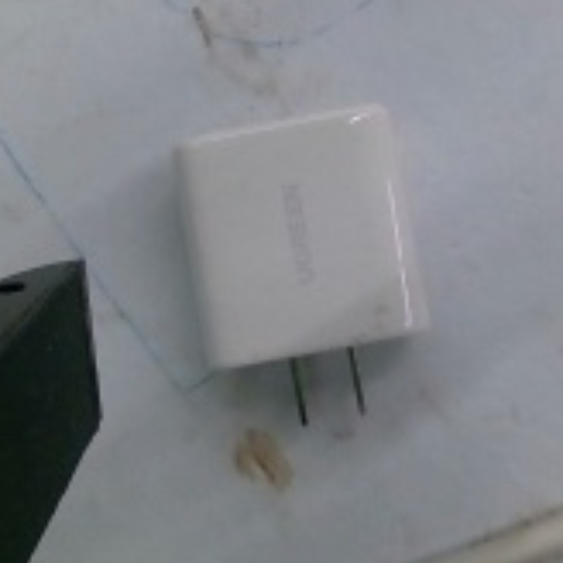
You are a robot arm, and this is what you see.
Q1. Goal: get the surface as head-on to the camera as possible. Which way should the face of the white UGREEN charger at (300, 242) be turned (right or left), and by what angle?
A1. turn it 3 degrees right

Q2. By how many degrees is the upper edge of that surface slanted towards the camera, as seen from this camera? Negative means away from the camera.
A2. -7

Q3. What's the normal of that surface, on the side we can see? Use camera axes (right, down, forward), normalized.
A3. (-0.09, -0.06, -0.99)

